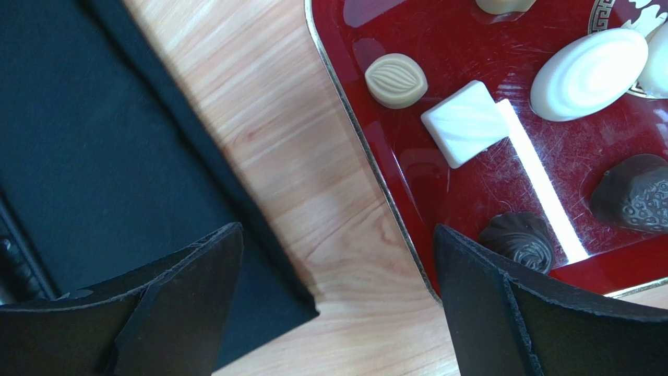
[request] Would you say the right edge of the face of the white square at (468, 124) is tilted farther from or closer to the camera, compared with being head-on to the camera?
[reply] Farther
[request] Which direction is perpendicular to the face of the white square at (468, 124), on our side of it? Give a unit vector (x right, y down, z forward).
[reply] x=0.10, y=-0.03, z=-0.99
